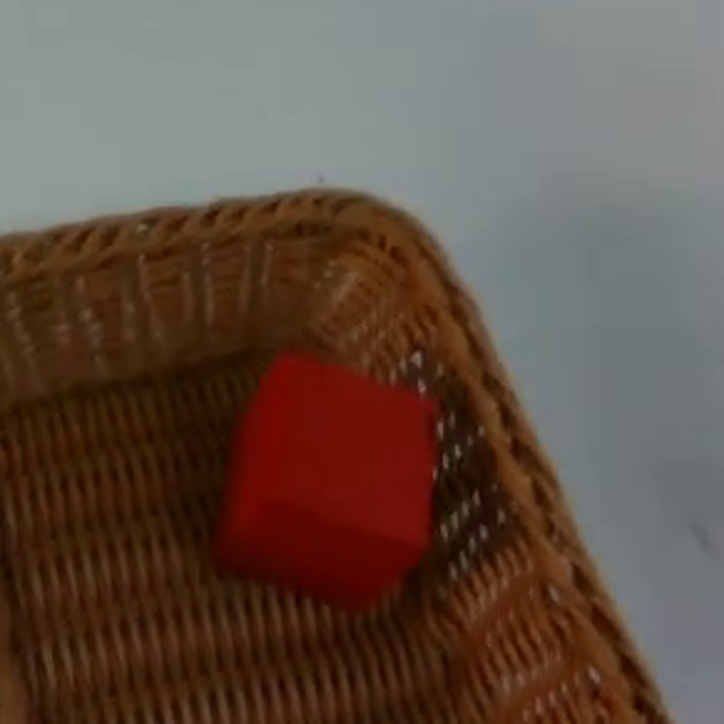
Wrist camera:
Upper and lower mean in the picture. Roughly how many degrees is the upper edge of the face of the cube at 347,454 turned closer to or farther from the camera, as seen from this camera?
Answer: 28° farther
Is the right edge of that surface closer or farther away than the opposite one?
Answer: Farther away
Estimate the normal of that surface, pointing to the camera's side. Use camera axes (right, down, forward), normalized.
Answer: x=0.25, y=-0.51, z=-0.83
